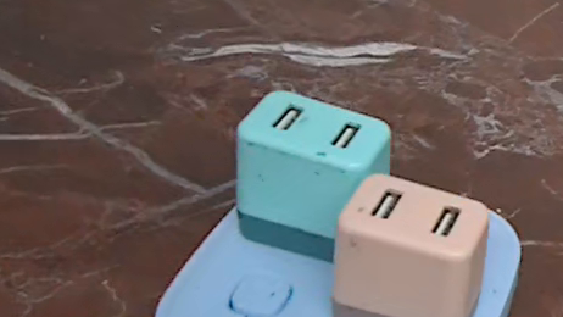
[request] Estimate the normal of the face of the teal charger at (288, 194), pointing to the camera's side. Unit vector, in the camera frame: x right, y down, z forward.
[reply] x=-0.48, y=0.55, z=-0.68
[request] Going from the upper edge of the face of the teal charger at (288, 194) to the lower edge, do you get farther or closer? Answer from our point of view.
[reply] Farther.
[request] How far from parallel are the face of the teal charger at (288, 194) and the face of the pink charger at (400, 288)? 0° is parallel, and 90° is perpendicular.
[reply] 2°.
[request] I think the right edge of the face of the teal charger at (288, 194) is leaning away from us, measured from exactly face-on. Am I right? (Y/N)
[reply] N
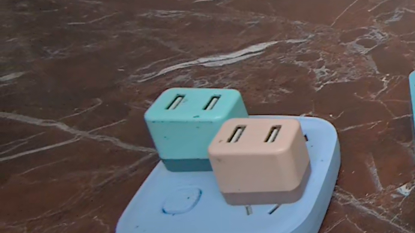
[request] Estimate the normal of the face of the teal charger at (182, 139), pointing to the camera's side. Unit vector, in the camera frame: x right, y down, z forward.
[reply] x=-0.41, y=0.65, z=-0.64
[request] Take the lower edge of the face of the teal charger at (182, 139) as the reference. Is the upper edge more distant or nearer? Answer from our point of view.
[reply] Nearer.
